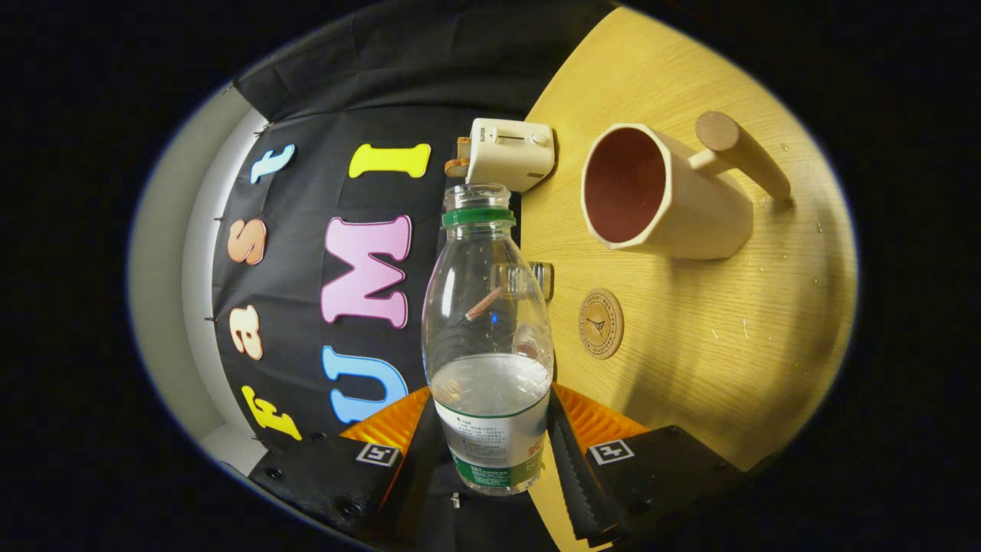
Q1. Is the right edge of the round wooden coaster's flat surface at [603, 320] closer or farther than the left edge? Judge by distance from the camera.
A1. closer

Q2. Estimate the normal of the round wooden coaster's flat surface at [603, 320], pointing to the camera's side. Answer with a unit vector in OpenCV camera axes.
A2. (-0.98, -0.11, -0.18)

